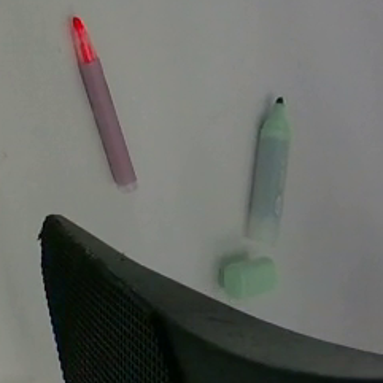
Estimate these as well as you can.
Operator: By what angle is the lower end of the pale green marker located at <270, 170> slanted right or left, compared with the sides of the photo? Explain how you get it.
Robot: Ends: lower <260, 242>; upper <280, 97>
Result: Left by 8°.
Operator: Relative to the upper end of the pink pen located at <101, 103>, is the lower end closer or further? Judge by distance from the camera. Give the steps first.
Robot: Ends: lower <129, 190>; upper <73, 16>
Axis, upper to lower (right, down, forward): x=0.23, y=0.89, z=0.39
Result: Further.
